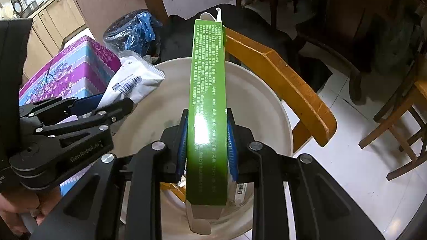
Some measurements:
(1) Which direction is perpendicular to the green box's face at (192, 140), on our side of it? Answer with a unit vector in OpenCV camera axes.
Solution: x=0.06, y=-0.21, z=-0.98
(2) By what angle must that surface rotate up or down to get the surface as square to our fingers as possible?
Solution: Turn it 43° down
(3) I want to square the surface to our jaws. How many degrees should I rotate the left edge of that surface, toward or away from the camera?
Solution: Turn it 1° away from the camera
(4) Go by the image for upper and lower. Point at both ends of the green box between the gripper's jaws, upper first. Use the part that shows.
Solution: (208, 19) and (207, 205)
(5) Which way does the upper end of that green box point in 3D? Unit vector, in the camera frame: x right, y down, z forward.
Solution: x=-0.01, y=-0.98, z=0.21
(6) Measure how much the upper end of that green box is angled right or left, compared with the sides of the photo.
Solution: 0°
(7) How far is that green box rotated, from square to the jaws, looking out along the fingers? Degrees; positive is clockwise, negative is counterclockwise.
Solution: 0
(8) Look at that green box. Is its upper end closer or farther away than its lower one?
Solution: Farther away
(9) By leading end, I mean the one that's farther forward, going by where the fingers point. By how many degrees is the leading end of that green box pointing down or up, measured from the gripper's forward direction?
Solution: 47° up
